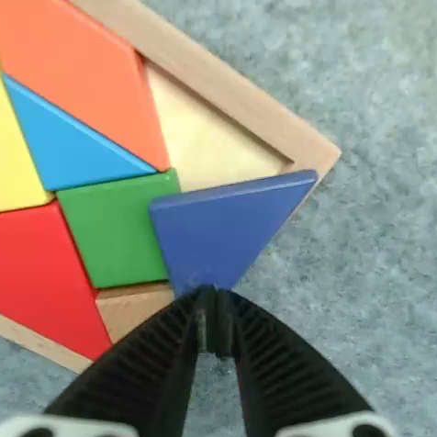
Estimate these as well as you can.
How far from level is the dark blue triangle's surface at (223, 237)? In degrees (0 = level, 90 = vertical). 6°
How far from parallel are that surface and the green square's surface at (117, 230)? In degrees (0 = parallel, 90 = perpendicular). 6°
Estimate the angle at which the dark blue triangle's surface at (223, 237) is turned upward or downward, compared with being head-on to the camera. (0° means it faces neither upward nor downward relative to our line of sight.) 32° down
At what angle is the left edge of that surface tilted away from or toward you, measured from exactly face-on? 5° away
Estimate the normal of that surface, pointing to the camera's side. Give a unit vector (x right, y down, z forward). [-0.09, 0.48, -0.87]
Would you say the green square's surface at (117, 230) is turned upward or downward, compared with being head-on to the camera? down
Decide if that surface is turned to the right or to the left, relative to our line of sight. left
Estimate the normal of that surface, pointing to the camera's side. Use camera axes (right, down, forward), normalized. [-0.08, 0.39, -0.92]
